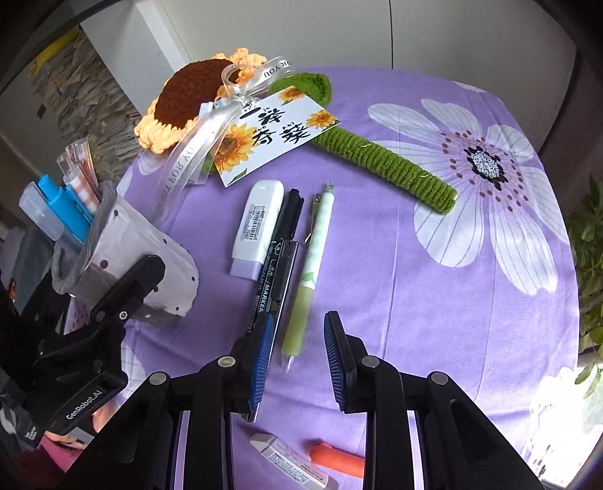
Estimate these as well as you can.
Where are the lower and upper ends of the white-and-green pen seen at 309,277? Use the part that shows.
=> 286,370 and 330,183
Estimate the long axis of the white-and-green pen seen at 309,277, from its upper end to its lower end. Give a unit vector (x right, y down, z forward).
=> x=-0.23, y=0.88, z=-0.40
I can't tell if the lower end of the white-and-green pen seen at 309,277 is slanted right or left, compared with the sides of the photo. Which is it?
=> left
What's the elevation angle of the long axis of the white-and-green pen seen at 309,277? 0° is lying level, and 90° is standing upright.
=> 1°
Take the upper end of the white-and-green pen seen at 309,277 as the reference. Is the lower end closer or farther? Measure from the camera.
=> closer
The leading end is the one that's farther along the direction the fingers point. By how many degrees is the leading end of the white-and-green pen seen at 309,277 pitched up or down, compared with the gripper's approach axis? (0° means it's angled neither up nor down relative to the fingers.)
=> 54° up
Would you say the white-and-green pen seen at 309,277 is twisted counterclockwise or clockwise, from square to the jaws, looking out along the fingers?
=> clockwise
